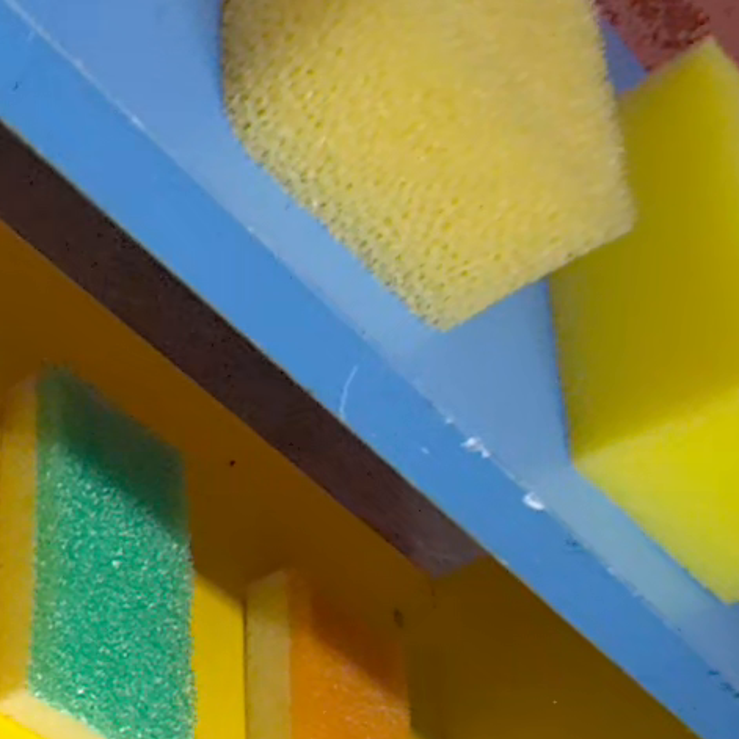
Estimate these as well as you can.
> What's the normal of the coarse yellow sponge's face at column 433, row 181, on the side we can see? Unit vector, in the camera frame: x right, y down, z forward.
x=0.19, y=0.71, z=-0.68
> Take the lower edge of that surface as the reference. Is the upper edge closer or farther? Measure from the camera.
closer
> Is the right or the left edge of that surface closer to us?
the left edge
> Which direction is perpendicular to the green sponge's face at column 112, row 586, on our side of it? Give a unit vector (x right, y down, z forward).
x=0.83, y=-0.44, z=-0.33
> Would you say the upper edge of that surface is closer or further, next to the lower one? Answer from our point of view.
further
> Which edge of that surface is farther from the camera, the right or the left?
the right edge
